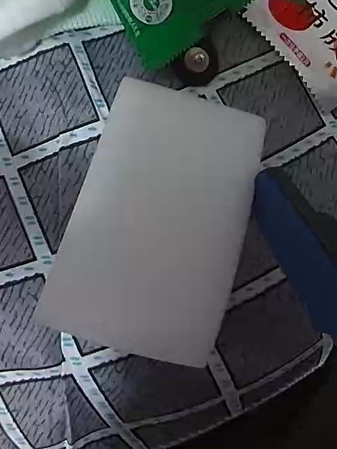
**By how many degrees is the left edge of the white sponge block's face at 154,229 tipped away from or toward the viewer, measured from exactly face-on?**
4 deg toward

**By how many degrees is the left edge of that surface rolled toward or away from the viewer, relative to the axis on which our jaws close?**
5 deg away

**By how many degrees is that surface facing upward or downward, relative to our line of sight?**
3 deg up

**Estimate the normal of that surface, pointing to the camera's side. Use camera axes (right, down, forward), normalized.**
[0.10, -0.06, -0.99]

